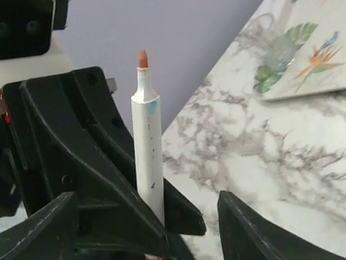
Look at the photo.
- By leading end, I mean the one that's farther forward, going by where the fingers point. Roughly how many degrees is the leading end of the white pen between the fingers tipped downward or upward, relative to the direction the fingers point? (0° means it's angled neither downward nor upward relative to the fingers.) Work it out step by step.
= Ends: upper (x=141, y=50); lower (x=153, y=223)
Axis, lower to upper (right, down, forward): (-0.04, -0.94, -0.33)
Fingers: (-0.03, -0.72, 0.70)
Result: Up by 63°.
